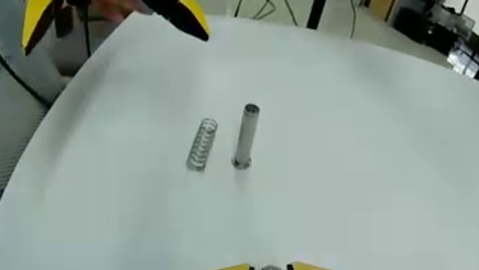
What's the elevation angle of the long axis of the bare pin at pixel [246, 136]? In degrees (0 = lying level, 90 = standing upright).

90 deg

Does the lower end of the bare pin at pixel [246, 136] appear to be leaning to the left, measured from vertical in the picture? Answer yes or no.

Yes

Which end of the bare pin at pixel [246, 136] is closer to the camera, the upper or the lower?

The upper end

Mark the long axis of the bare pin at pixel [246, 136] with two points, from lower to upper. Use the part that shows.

[239, 169] and [253, 103]

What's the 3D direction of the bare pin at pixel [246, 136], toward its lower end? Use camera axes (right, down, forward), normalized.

[-0.13, 0.74, 0.66]

